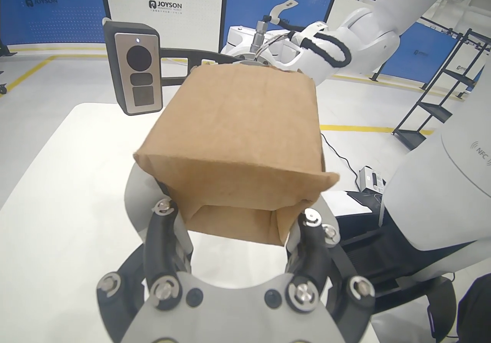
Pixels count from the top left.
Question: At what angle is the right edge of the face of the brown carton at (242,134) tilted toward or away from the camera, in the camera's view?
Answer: Away by 4 degrees

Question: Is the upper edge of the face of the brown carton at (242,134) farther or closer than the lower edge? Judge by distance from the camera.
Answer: Farther

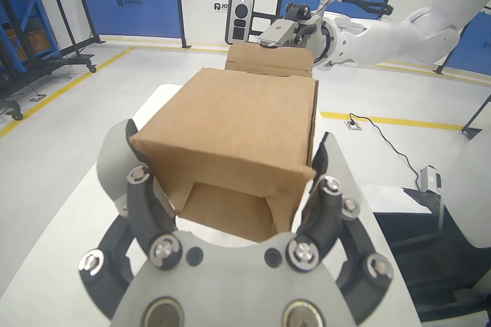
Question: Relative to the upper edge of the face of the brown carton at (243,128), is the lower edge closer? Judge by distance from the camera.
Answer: Yes

